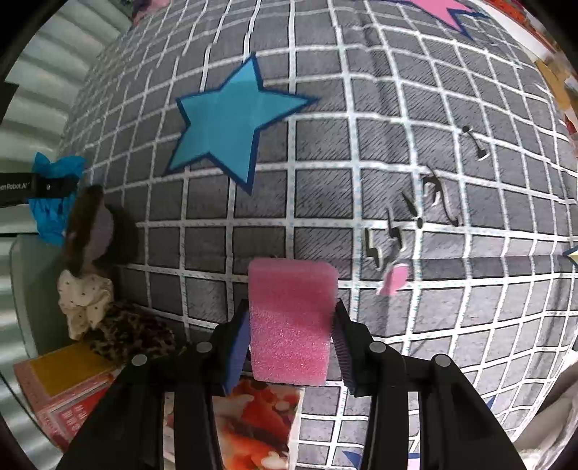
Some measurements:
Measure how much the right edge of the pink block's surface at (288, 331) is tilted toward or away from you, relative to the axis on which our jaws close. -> 5 deg toward
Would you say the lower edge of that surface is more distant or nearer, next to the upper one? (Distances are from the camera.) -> More distant
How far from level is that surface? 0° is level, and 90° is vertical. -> 8 deg
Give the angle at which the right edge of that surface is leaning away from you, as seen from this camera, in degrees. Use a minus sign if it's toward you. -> -7
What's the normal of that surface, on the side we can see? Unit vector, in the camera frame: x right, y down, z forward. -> [-0.10, 0.08, -0.99]
